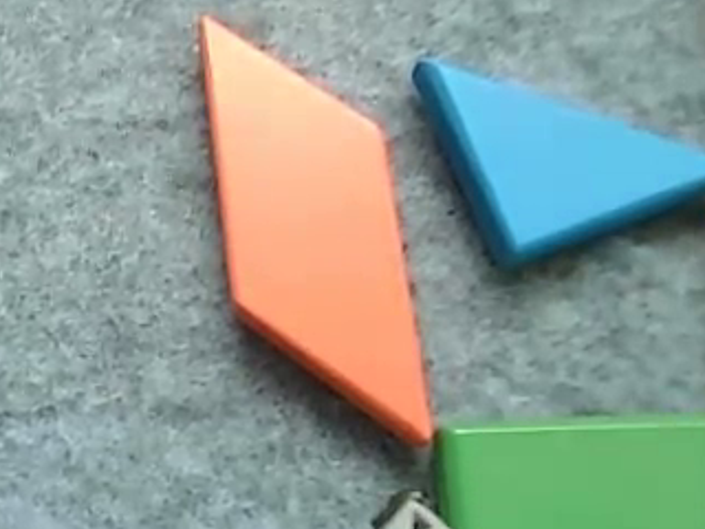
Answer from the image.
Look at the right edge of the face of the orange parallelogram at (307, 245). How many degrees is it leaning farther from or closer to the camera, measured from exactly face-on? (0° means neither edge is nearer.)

6° farther

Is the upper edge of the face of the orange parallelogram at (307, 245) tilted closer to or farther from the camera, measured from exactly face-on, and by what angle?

19° farther

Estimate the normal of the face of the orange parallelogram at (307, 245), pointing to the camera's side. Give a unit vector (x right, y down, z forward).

(0.13, -0.31, -0.94)

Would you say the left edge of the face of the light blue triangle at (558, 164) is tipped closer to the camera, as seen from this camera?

Yes

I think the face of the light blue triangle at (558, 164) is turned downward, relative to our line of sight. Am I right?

No

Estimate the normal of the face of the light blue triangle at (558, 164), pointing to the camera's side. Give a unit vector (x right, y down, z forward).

(0.12, -0.30, -0.94)

